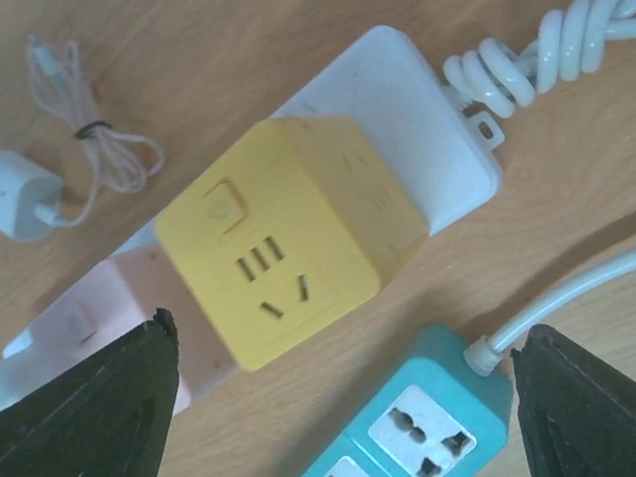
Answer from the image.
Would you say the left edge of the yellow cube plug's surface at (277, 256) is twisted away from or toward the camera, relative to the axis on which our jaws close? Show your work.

Normal (right, down, forward): [-0.42, 0.24, -0.88]
Line between the fingertips: [1.00, 0.01, -0.06]
Result: Away.

